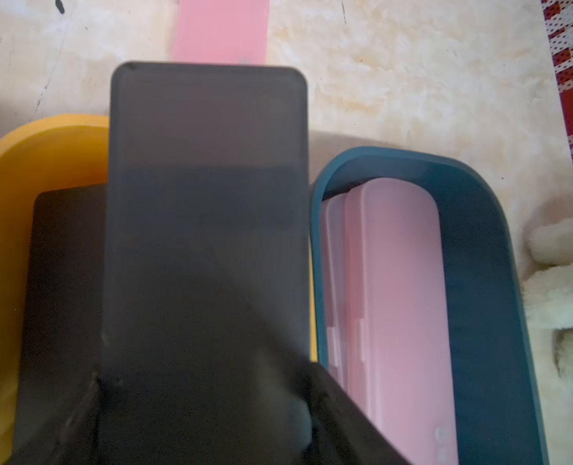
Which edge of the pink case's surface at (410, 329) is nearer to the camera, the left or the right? the left edge
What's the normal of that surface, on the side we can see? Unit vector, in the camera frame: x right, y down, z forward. x=0.53, y=-0.12, z=-0.84
